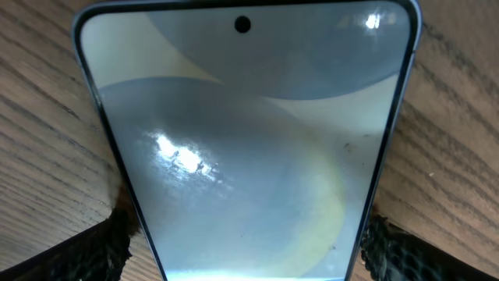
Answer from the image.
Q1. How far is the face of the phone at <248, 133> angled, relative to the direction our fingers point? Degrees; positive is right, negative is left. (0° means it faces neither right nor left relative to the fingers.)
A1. 1

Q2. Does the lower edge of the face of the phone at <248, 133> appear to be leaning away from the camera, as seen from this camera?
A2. Yes

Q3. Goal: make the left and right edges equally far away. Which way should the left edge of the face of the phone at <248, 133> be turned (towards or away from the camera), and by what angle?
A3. 0 degrees

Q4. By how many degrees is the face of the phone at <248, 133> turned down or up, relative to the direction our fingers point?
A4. Down by 4 degrees

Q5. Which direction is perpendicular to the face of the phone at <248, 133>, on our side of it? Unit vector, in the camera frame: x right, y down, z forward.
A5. (0.01, 0.50, -0.87)

